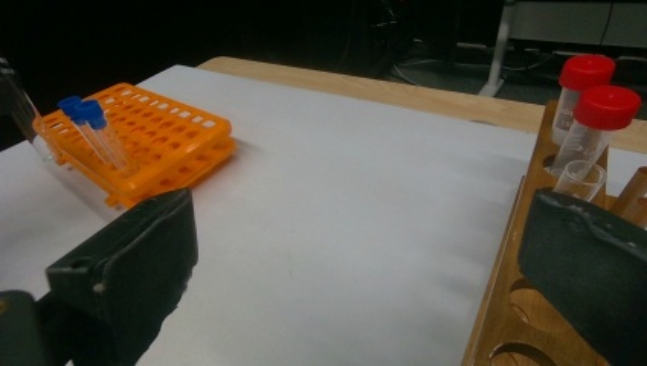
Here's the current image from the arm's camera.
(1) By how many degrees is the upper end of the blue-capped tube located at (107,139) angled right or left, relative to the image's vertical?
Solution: left by 32°
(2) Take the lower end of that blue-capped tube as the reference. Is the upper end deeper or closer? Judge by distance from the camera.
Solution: closer
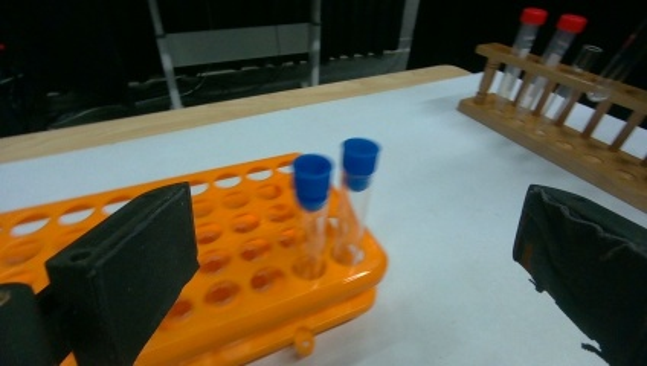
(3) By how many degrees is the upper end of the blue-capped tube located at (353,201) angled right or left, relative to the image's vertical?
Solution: right by 7°
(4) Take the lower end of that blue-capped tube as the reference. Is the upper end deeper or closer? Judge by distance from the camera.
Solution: closer
